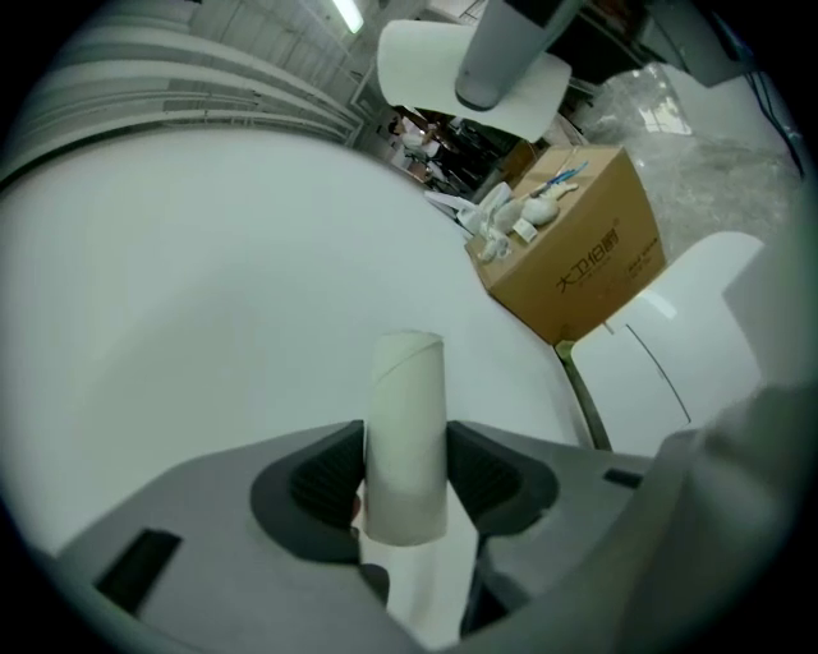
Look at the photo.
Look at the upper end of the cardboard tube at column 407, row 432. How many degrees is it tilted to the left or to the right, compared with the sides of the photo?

Right by 3°.

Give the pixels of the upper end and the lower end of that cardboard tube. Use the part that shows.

column 412, row 332 and column 401, row 545

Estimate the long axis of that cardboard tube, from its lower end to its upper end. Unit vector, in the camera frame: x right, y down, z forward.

[0.05, -0.95, 0.31]

